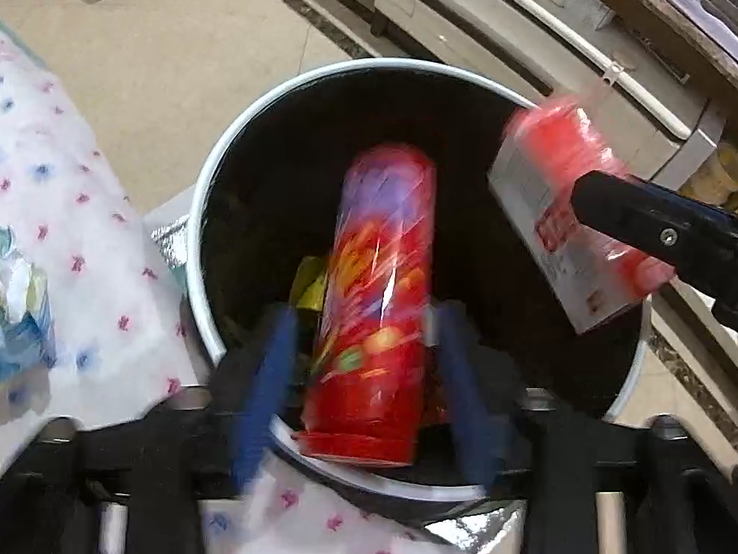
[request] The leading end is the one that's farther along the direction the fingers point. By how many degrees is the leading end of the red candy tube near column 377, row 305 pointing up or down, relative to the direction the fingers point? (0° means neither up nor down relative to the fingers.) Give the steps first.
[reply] Ends: upper column 397, row 144; lower column 354, row 464
Axis, lower to upper (right, down, forward): x=0.13, y=-0.93, z=0.35
Fingers: x=-0.03, y=-0.43, z=0.90
Result: up by 44°
